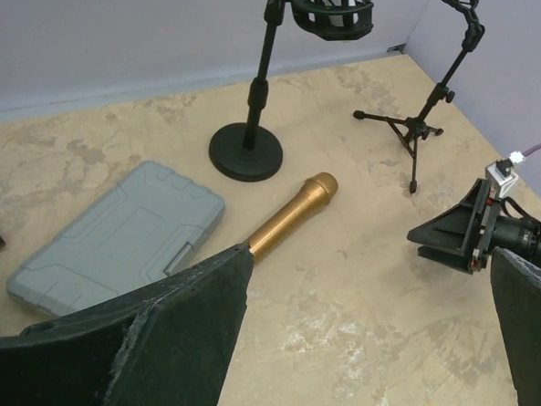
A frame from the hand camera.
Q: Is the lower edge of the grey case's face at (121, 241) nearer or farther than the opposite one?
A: nearer
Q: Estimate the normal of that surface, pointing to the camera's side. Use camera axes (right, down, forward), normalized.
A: x=0.17, y=-0.53, z=-0.83
